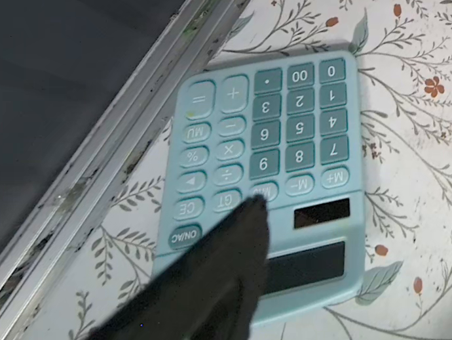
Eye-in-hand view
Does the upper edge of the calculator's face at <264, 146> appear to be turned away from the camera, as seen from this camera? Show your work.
Normal (right, down, forward): x=-0.38, y=-0.18, z=-0.91
Result: Yes.

